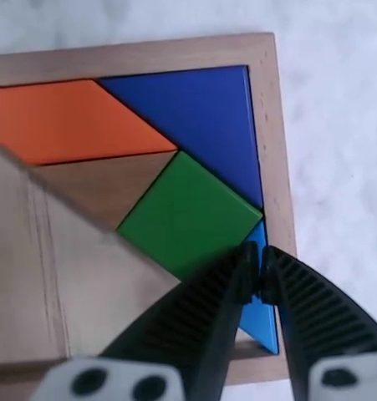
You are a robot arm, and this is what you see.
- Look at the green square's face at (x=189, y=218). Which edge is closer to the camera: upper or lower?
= The upper edge.
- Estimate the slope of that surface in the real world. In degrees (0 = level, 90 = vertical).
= 1 degree.
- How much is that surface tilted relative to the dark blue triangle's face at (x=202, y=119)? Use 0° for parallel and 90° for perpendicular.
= 2 degrees.
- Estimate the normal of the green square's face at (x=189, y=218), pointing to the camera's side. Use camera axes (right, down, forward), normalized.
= x=-0.16, y=0.10, z=-0.98
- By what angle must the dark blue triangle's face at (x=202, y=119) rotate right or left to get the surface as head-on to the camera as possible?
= Turn it 6 degrees right.
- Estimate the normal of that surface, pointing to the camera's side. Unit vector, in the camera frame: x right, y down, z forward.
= x=-0.15, y=0.07, z=-0.99
